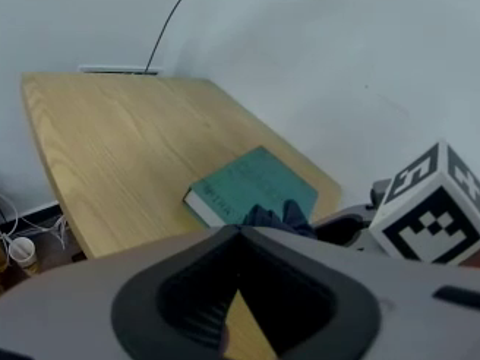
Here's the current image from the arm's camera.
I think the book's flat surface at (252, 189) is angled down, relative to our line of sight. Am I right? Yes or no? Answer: no
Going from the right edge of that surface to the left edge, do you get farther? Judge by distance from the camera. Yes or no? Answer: no
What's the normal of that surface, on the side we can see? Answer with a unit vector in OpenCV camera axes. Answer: [0.48, -0.66, -0.57]
